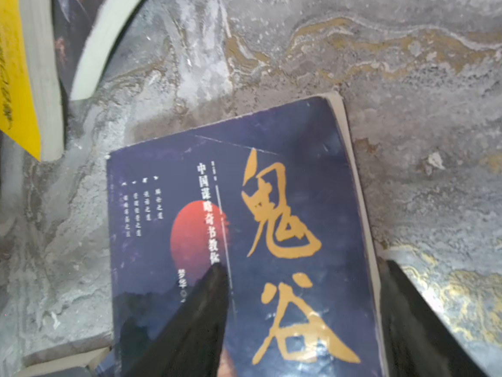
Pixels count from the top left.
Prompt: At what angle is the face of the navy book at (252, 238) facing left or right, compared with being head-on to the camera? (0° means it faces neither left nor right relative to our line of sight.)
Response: Left by 32 deg.

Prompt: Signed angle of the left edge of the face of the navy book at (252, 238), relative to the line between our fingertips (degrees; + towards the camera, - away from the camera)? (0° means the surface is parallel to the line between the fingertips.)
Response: -21

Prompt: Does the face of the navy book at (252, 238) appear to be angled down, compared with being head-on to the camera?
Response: Yep.

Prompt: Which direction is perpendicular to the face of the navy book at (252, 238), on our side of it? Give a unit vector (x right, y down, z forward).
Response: x=-0.53, y=0.14, z=-0.84

